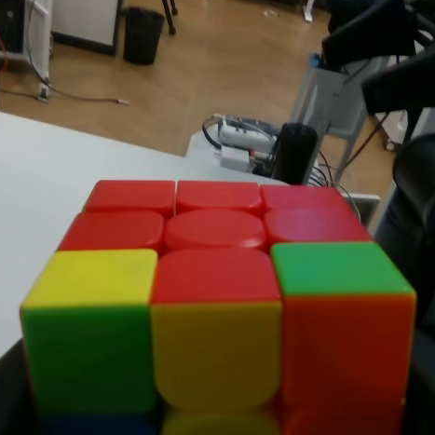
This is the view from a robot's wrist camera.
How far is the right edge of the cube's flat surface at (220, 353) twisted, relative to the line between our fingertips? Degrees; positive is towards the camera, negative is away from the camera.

0

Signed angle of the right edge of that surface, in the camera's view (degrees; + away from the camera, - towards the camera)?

3

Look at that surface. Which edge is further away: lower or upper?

the lower edge

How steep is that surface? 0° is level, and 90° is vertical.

79°

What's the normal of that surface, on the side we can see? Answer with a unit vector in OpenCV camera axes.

x=0.04, y=0.38, z=-0.92

